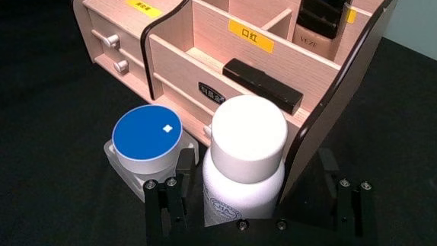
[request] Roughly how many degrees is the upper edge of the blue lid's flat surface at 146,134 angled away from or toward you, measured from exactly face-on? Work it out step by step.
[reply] Normal (right, down, forward): (-0.02, -0.63, -0.78)
Result: 38 degrees away from me
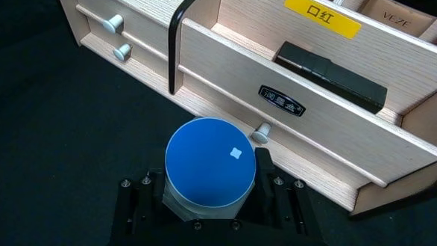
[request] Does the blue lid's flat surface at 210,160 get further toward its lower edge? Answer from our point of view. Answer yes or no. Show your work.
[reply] Normal (right, down, forward): (0.09, -0.48, -0.87)
Result: no
